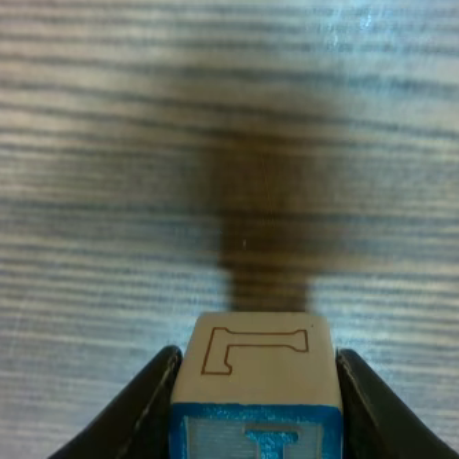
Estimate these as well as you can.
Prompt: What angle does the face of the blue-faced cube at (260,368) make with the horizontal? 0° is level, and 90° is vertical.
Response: 86 deg

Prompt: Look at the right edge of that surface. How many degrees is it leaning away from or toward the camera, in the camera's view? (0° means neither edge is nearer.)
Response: away from the camera by 1 deg

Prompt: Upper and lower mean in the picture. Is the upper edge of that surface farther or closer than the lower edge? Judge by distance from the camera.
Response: farther

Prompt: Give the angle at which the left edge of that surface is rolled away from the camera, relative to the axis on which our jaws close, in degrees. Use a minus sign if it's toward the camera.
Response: 0

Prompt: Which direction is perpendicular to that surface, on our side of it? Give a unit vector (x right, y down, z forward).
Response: (-0.01, -0.94, -0.33)

